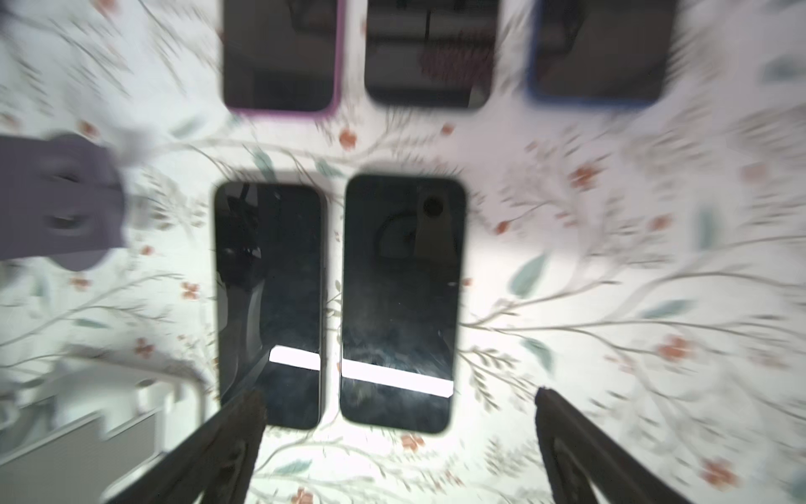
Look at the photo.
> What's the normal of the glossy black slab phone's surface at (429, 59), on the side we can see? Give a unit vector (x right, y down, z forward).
(-0.10, 0.16, -0.98)
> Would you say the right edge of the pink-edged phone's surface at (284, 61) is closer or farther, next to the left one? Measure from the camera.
Closer
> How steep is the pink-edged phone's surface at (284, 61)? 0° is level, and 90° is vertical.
2 deg
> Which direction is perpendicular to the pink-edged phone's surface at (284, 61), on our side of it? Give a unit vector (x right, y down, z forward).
(-0.10, 0.15, -0.98)
